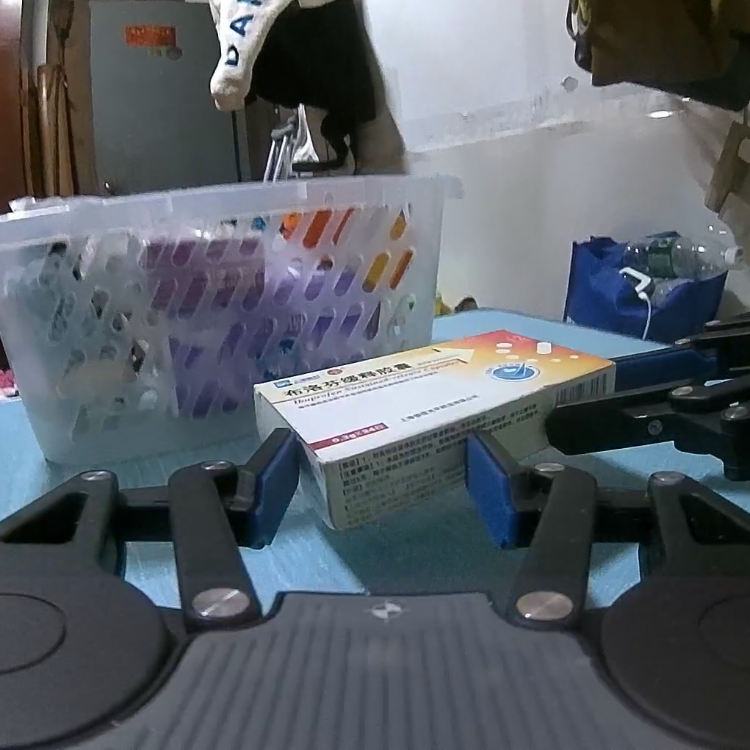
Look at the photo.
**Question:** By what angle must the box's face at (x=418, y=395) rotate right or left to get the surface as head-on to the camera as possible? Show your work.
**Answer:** Normal (right, down, forward): [-0.06, -0.93, -0.37]
Result: turn it 5° right

